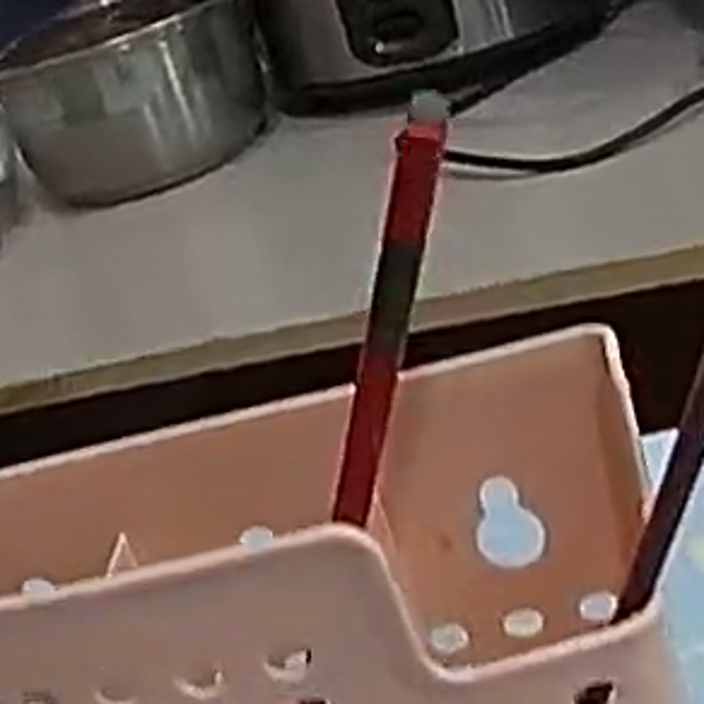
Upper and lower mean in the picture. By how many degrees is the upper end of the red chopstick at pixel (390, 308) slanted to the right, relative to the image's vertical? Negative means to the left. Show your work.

Ends: upper (431, 92); lower (347, 524)
Result: 11

